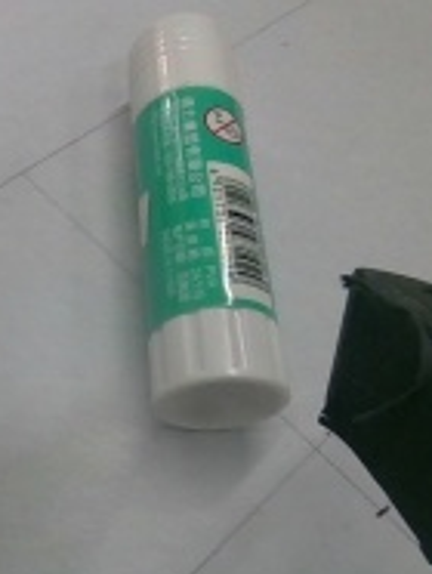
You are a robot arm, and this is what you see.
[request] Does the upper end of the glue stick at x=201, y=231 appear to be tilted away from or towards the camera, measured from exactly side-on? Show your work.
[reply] Ends: upper x=180, y=13; lower x=220, y=428
Axis, lower to upper (right, down, forward): (-0.09, -0.84, 0.53)
Result: away from the camera
